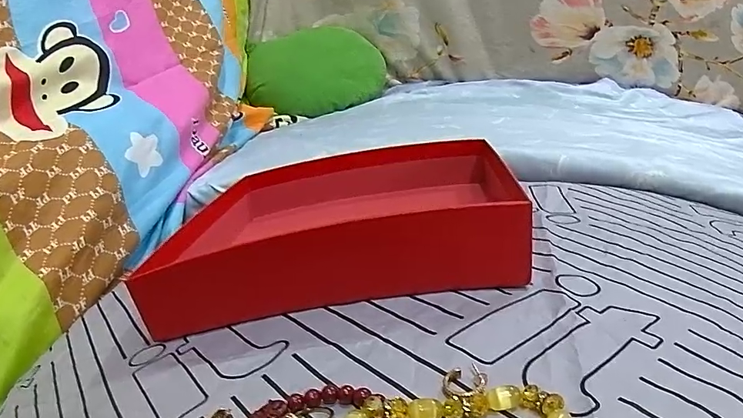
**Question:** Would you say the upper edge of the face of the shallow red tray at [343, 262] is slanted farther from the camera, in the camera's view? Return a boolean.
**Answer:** False

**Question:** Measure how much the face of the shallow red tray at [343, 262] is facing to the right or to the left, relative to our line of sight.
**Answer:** To the left by 8°.

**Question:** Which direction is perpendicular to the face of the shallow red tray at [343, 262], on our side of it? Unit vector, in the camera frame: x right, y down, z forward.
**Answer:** [-0.08, 0.34, -0.94]

